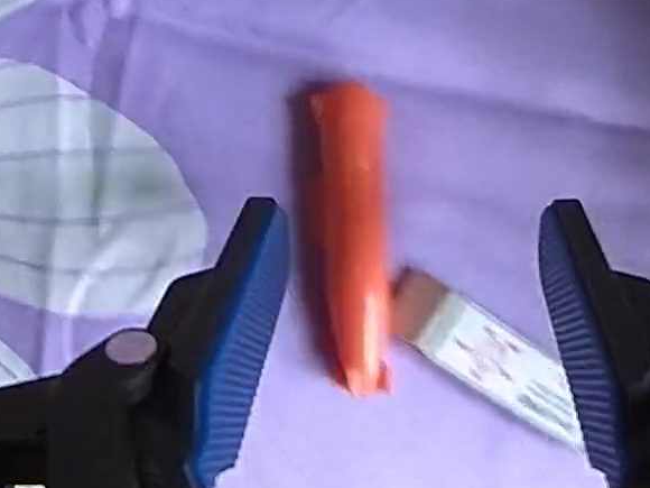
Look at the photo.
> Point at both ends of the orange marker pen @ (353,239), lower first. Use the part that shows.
(362,395) and (348,82)
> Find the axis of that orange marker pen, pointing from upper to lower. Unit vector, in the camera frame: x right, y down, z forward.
x=0.03, y=1.00, z=0.04
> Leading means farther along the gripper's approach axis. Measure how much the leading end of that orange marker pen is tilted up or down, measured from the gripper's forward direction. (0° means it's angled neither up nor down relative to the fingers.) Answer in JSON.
{"direction": "up", "degrees": 61}
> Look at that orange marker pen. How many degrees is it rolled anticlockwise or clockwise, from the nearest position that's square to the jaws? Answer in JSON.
{"direction": "anticlockwise", "degrees": 3}
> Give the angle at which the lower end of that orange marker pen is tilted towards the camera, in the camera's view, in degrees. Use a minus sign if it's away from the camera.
-2
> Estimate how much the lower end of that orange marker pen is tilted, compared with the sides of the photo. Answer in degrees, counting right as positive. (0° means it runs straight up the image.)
3
